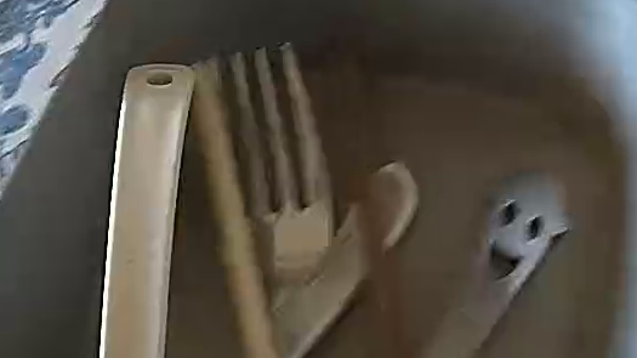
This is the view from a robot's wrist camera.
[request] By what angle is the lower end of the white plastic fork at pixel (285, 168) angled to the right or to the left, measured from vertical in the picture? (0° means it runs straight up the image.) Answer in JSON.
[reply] {"direction": "right", "degrees": 13}
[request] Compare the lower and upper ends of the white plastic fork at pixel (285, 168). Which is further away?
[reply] Upper
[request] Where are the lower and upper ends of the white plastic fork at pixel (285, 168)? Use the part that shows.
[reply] (311, 287) and (256, 49)
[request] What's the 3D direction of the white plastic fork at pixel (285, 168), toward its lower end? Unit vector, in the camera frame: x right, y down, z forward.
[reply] x=0.22, y=0.95, z=-0.22
